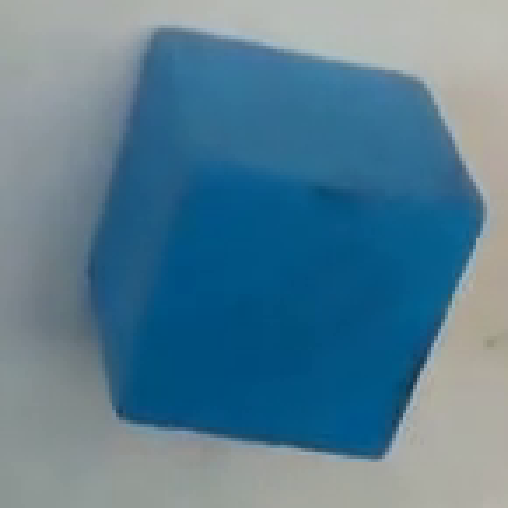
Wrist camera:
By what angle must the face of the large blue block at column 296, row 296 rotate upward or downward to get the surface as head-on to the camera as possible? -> turn it 31 degrees up
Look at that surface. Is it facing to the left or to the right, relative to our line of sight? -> right
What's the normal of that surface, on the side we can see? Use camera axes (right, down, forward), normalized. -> x=0.15, y=0.50, z=-0.86
